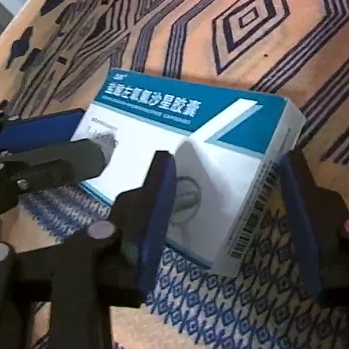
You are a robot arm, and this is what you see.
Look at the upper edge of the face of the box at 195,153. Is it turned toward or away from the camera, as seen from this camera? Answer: away from the camera
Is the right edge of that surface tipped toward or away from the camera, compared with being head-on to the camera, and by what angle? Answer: toward the camera by 38 degrees
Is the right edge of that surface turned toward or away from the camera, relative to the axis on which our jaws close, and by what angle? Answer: toward the camera by 32 degrees
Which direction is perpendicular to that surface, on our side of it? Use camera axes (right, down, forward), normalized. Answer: (-0.63, -0.28, -0.73)
